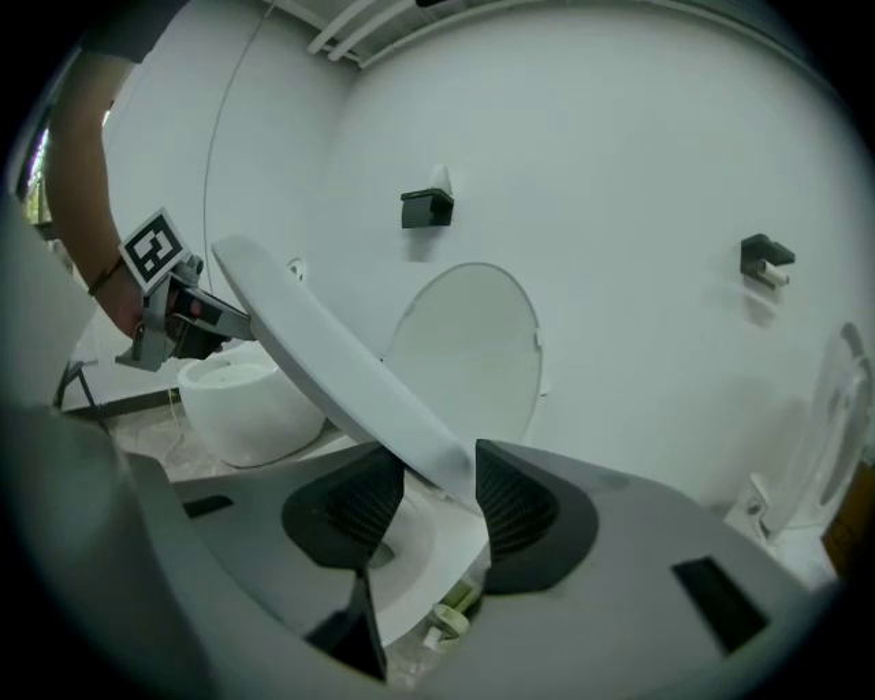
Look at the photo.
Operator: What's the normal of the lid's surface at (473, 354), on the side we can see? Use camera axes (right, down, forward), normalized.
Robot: [-0.52, -0.07, -0.85]
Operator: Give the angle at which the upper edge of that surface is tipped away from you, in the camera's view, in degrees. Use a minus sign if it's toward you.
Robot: 3
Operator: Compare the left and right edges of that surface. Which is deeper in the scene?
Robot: left
